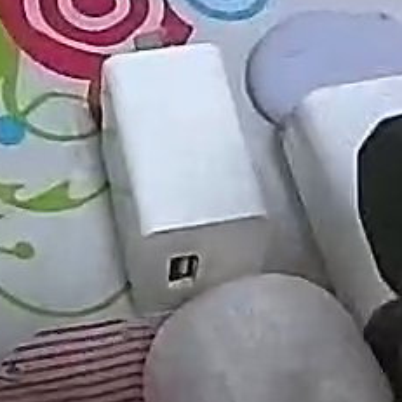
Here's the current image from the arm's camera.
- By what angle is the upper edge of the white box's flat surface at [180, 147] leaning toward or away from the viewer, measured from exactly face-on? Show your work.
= Normal (right, down, forward): [0.09, -0.52, -0.85]
Result: 34° away
